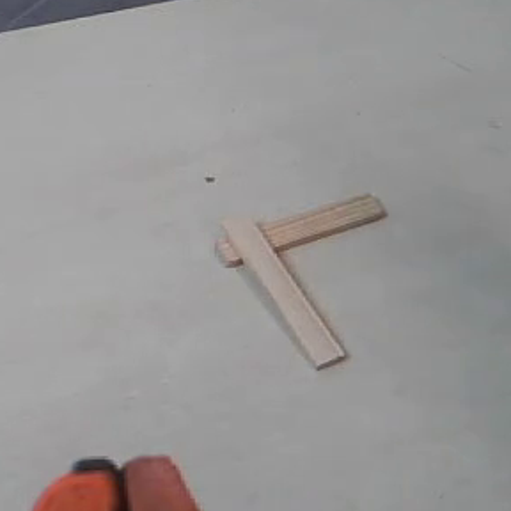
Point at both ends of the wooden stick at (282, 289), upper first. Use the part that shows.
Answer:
(232, 216) and (334, 365)
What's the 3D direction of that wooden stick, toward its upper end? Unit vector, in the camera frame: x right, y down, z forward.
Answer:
[-0.49, -0.73, 0.48]
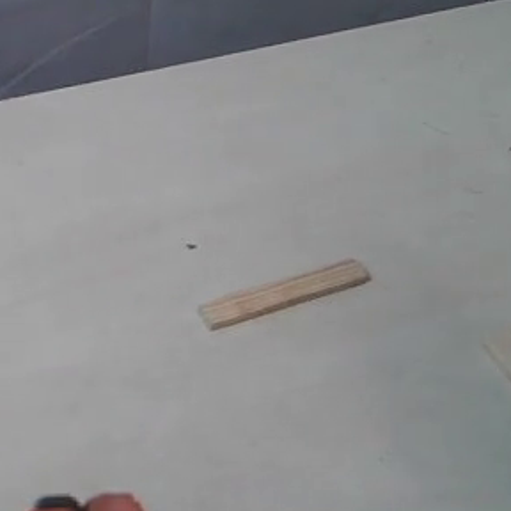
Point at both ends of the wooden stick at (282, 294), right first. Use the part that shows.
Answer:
(367, 268) and (202, 319)
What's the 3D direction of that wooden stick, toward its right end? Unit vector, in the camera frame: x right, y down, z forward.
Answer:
[0.86, -0.25, 0.45]
